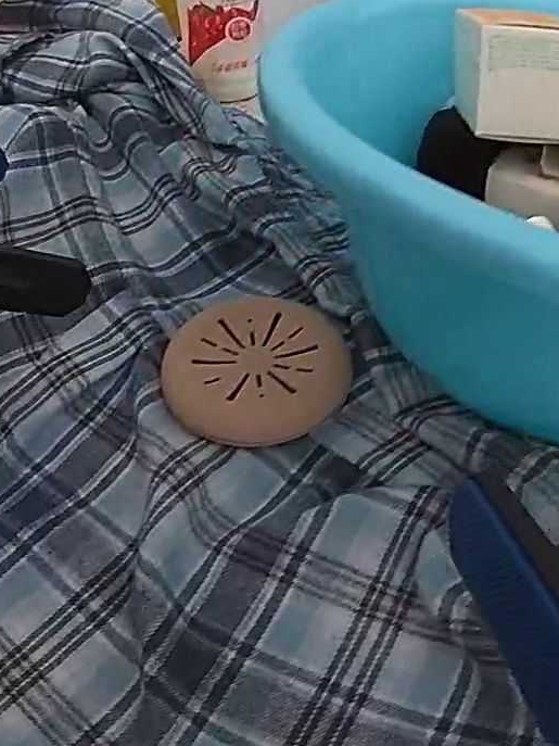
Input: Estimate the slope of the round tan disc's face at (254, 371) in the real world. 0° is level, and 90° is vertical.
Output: 0°
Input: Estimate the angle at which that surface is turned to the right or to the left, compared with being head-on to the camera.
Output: 5° to the left
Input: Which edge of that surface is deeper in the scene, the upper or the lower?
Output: the upper edge
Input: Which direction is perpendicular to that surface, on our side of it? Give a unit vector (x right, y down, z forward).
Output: x=-0.03, y=-0.64, z=-0.77
